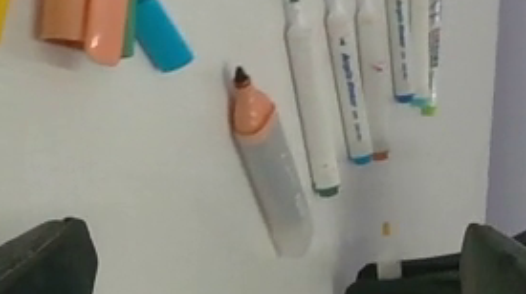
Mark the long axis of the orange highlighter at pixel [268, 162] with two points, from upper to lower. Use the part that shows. [236, 68] and [300, 256]
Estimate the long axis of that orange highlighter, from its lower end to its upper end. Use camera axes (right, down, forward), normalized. (-0.26, -0.78, -0.57)
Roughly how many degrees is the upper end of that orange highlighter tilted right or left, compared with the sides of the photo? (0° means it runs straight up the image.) 19 degrees left.
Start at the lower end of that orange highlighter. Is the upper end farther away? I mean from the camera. No.
